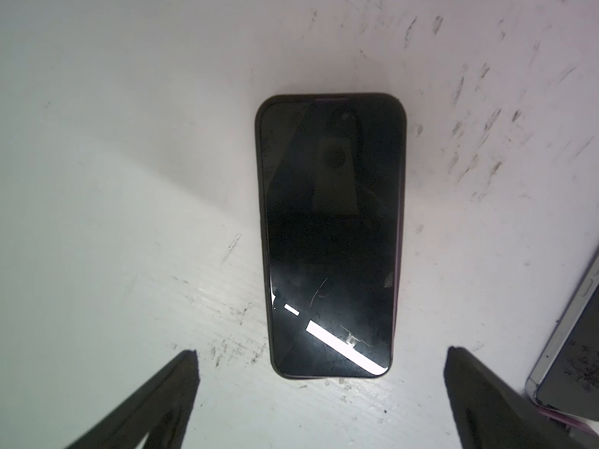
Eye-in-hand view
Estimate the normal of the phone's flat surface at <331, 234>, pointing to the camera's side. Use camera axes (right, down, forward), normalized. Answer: (-0.06, 0.24, -0.97)
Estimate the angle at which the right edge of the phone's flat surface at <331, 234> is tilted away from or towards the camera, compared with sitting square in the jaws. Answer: away by 2 degrees
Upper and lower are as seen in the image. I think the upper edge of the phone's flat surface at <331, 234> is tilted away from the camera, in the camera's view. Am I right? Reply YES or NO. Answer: NO
